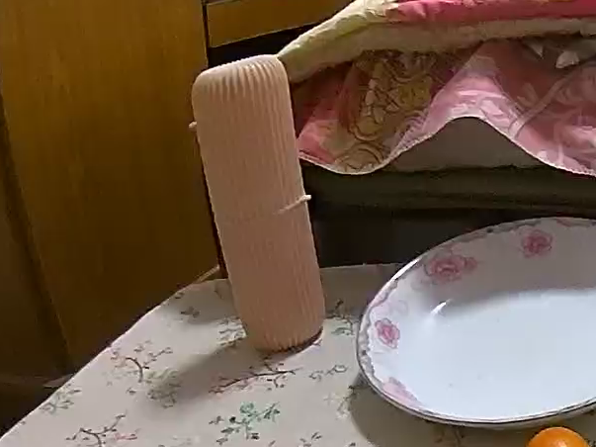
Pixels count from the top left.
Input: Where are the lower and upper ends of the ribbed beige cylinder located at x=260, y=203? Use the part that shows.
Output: x=288, y=348 and x=240, y=59
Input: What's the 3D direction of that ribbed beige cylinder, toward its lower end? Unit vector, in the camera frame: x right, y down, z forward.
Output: x=0.18, y=0.94, z=0.30
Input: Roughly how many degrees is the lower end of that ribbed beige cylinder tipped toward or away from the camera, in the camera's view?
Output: 16 degrees away from the camera
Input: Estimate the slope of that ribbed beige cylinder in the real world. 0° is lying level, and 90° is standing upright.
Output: 88 degrees
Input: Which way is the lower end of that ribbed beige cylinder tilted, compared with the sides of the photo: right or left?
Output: right
